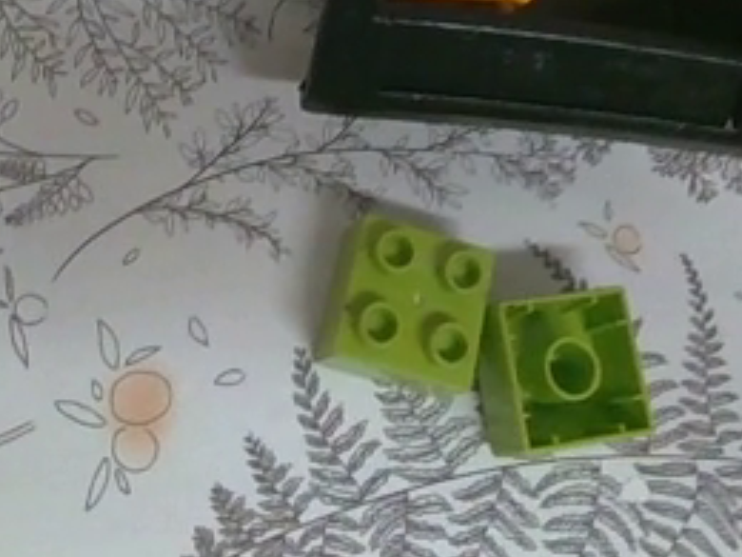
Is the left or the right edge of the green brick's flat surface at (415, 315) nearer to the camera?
Left.
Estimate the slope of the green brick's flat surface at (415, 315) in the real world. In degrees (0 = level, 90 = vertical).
1 degree.
